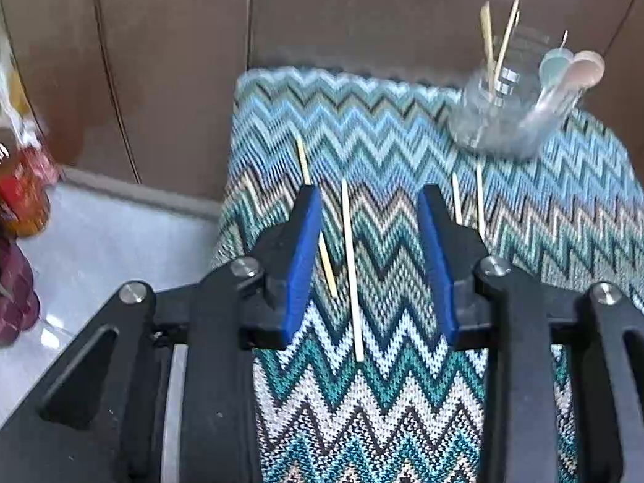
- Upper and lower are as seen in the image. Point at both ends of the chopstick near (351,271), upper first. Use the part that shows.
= (343,178) and (360,362)
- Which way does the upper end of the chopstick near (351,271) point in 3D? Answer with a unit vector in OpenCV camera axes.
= [-0.02, -0.88, 0.48]
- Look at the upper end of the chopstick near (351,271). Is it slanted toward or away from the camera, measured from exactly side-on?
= Away.
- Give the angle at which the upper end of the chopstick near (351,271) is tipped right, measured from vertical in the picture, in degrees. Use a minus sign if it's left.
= -5
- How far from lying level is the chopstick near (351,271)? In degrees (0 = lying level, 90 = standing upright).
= 0°.
